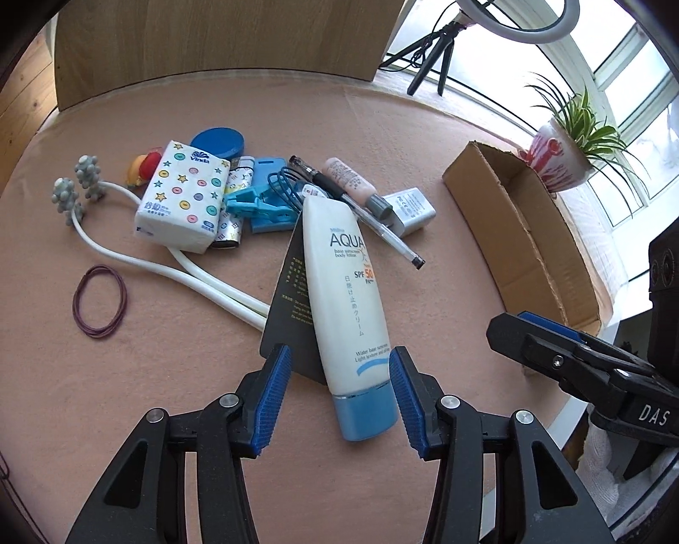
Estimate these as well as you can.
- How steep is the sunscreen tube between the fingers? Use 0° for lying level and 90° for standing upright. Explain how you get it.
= Ends: upper <324, 192>; lower <368, 438>
Axis, lower to upper (right, down, forward): (-0.17, -0.96, 0.24)
Up: (0.31, -0.41, -0.86)
Result: 8°
